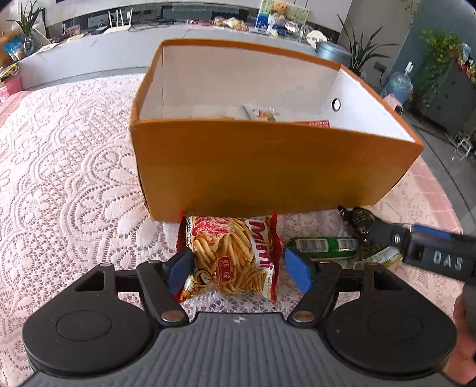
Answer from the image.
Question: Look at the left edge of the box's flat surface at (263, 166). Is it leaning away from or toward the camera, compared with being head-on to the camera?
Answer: toward

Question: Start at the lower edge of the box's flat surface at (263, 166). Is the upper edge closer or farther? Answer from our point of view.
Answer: closer

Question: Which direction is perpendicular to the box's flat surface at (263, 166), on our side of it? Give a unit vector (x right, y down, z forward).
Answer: (0.18, 0.79, -0.58)

